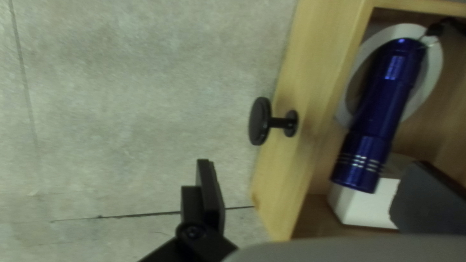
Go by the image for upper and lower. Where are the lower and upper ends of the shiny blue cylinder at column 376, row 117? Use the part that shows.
column 350, row 188 and column 407, row 38
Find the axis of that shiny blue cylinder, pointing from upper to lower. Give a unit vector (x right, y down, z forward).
(-0.32, 0.94, -0.09)
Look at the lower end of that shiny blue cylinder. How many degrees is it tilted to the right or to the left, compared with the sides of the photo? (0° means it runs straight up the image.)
Left by 21 degrees
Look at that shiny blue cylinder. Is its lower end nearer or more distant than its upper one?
Nearer
